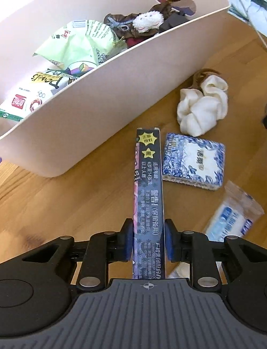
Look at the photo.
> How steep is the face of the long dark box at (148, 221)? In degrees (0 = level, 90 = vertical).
15°
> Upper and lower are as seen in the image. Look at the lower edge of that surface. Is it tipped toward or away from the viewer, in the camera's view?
toward the viewer
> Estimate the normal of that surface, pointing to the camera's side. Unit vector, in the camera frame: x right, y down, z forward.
[-0.04, -0.52, -0.86]
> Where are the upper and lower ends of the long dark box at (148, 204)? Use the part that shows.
(147, 128) and (150, 279)
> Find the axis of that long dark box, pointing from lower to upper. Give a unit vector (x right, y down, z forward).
[0.02, -0.86, 0.51]
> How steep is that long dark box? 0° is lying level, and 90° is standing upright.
15°
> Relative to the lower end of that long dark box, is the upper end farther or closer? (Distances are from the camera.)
farther
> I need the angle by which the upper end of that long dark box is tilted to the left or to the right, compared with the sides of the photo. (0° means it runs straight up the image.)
to the left by 1°
